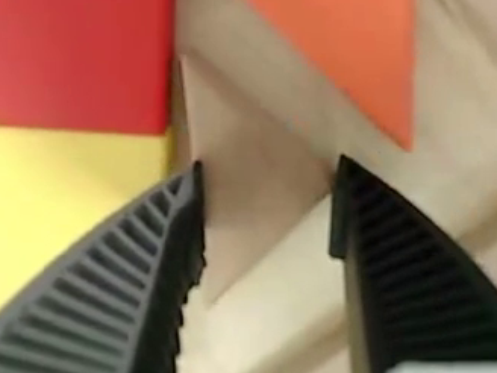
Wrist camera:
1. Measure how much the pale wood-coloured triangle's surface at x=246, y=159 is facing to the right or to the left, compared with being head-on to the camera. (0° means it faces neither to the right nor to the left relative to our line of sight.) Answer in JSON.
{"direction": "right", "degrees": 3}
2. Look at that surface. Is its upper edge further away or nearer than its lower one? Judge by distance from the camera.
nearer
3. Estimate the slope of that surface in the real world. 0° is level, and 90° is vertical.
14 degrees
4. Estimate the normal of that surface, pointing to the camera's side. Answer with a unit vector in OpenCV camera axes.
[0.05, 0.26, -0.97]
